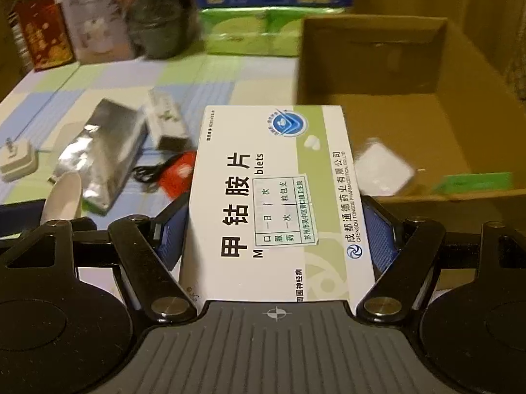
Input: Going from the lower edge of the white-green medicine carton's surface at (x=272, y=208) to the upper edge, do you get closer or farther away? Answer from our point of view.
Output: Farther away
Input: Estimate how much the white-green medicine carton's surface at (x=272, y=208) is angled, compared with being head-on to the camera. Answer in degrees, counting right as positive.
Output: 0
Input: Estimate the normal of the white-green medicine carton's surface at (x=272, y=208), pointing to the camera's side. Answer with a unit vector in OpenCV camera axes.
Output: (-0.02, -0.52, -0.85)
